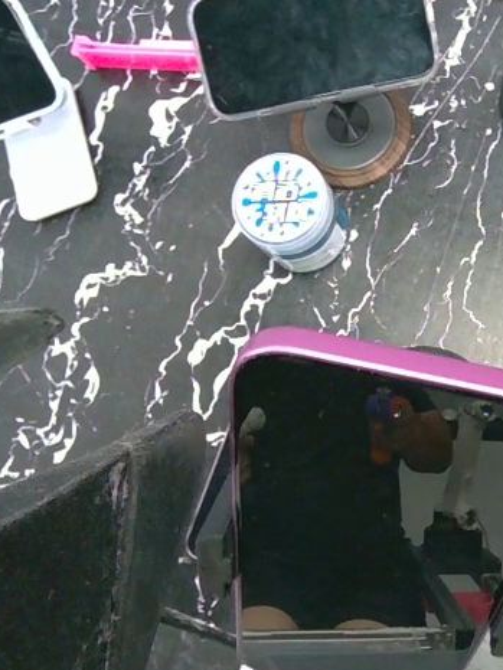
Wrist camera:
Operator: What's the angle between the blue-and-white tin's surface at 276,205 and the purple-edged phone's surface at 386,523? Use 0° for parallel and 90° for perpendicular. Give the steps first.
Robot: Normal (right, down, forward): [-0.35, -0.13, -0.93]
Other normal: [-0.27, 0.58, -0.77]
Result: 43 deg
